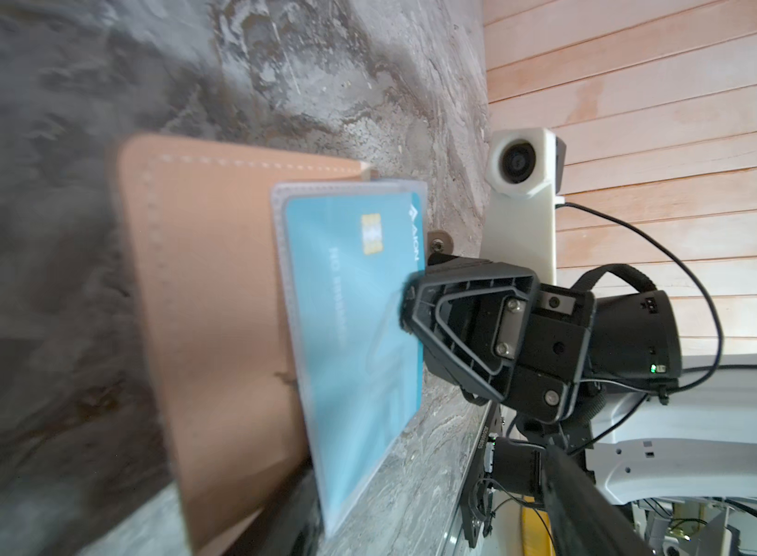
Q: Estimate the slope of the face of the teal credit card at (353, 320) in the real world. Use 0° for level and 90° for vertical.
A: 11°
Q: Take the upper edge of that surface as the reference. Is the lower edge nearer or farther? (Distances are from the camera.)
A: farther
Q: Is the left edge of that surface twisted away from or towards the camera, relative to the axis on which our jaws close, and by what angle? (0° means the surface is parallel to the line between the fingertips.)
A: towards the camera by 60°
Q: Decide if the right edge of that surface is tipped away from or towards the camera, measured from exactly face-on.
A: away from the camera
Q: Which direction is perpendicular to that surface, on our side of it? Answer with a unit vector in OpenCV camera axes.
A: x=0.78, y=0.12, z=-0.62
